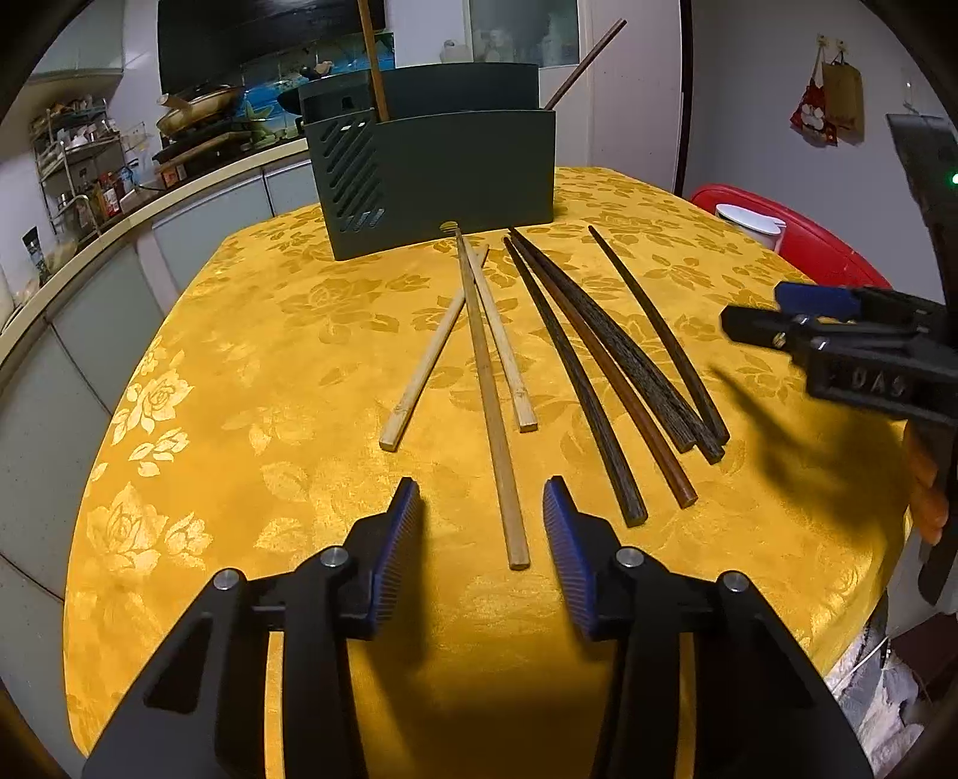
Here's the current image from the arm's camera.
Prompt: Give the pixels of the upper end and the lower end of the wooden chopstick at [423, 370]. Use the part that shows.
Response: [464, 290] and [385, 450]

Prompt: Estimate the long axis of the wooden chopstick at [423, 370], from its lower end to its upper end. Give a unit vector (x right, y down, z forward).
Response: (0.23, -0.69, 0.69)

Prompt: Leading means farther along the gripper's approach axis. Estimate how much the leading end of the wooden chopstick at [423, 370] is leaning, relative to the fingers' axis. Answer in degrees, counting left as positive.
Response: -16

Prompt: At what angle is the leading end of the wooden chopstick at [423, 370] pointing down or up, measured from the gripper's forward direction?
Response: up by 32°

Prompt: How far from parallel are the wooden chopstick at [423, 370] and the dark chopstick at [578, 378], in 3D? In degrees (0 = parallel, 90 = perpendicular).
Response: 21°

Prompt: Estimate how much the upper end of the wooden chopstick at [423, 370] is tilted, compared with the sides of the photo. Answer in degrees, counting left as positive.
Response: -26

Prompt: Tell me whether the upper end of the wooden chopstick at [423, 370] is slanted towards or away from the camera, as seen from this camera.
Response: away from the camera

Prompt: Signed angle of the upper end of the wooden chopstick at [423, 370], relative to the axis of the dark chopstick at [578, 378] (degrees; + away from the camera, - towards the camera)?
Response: -7

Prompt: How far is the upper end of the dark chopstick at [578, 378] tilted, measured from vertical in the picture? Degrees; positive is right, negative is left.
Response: -25

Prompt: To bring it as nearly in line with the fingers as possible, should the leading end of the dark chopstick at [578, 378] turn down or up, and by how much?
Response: turn it down by 29°

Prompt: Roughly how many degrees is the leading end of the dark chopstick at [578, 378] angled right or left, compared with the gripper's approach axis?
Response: left by 8°

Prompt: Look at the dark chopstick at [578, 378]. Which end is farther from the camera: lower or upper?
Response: the upper end

